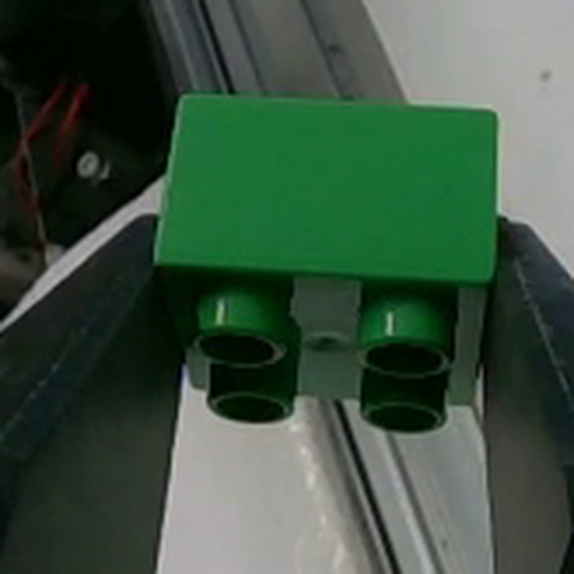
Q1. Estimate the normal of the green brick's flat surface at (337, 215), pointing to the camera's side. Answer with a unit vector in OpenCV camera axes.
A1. (-0.07, -0.28, -0.96)

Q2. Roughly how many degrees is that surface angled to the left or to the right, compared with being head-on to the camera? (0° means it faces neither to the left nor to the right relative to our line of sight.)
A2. 2 deg left.

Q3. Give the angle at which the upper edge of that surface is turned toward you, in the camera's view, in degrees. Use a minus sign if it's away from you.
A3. -19

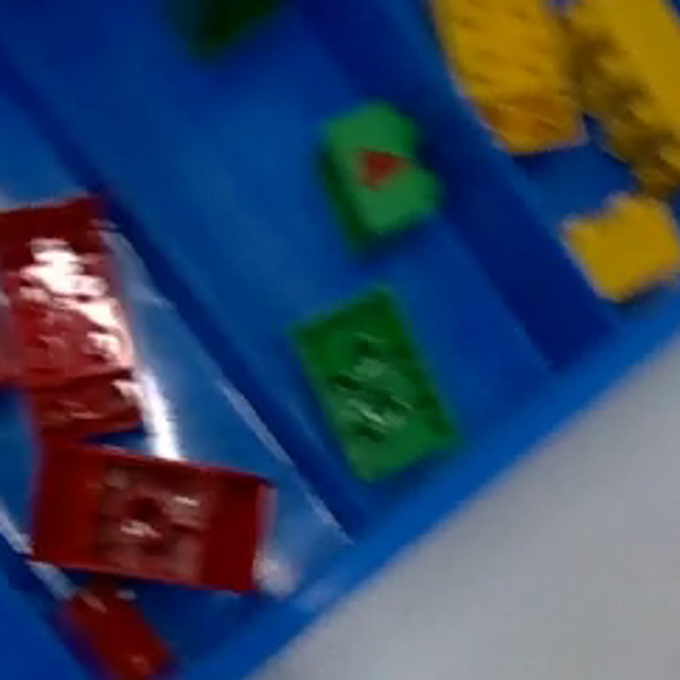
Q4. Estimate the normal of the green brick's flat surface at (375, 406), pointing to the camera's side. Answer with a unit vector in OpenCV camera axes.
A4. (0.07, -0.20, -0.98)

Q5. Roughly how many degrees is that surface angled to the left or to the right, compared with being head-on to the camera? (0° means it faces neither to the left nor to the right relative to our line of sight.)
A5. 6 deg right.

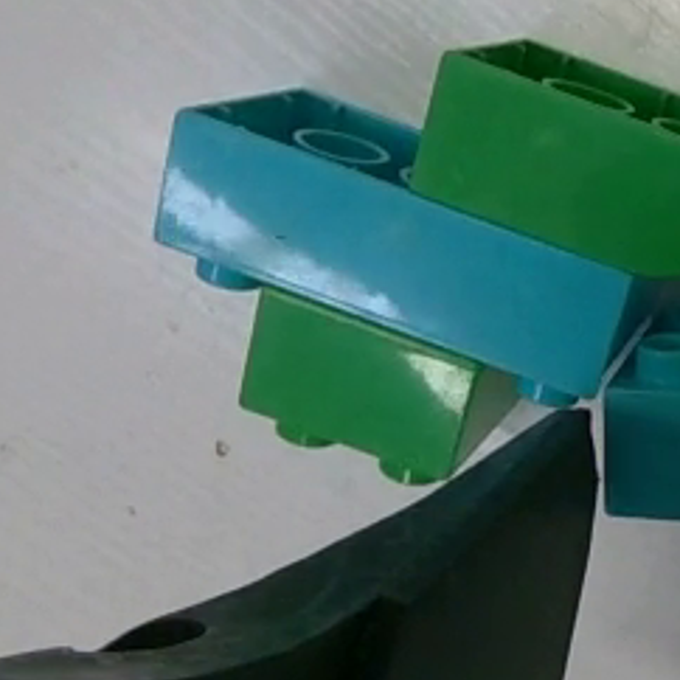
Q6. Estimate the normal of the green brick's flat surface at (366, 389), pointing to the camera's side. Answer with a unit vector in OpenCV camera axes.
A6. (-0.44, 0.34, -0.83)

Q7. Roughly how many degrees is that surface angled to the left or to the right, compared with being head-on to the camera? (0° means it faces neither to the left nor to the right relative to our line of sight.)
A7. 27 deg left.

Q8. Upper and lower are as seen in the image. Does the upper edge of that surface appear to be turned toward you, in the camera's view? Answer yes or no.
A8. Yes.

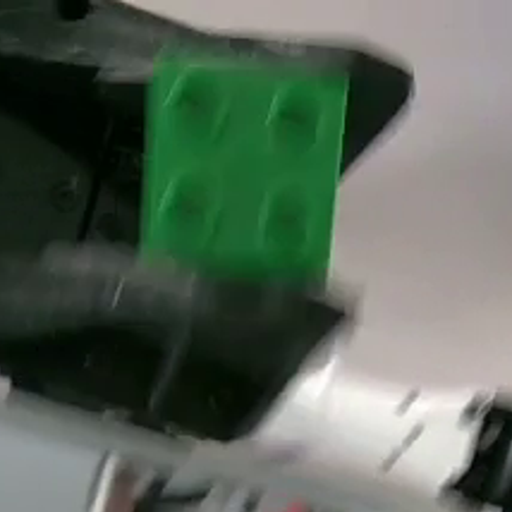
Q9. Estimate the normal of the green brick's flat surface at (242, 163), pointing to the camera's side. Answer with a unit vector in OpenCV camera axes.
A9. (0.02, -0.16, -0.99)

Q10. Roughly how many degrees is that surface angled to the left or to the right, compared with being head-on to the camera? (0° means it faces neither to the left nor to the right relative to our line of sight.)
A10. 1 deg right.

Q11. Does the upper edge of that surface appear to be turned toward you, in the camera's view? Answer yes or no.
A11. No.

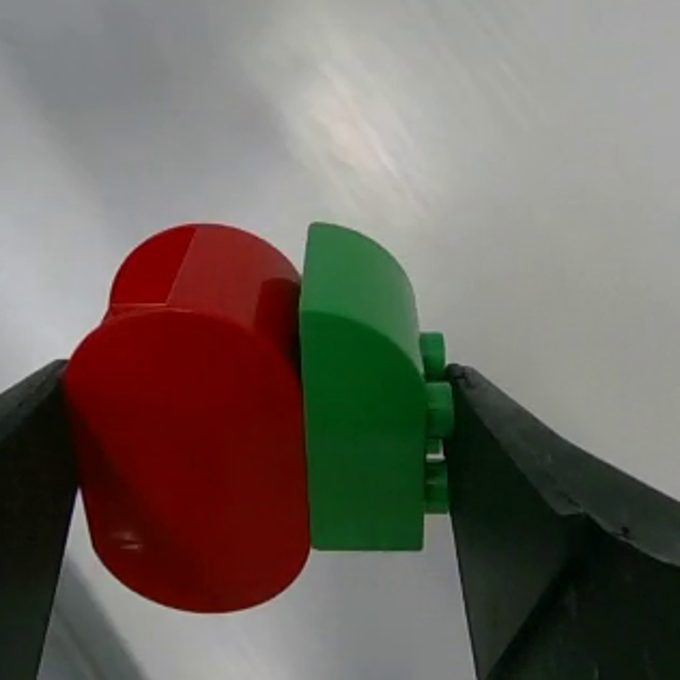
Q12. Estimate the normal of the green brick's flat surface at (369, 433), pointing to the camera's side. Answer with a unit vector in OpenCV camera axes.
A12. (0.00, 0.48, -0.88)

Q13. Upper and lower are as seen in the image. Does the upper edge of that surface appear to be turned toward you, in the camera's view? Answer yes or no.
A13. Yes.

